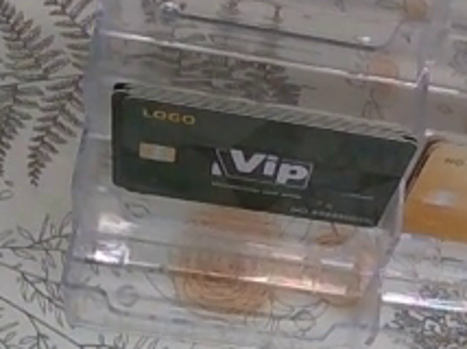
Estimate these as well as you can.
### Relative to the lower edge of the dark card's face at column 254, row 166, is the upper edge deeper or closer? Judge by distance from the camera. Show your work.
Normal (right, down, forward): [-0.12, 0.84, -0.53]
Result: Closer.

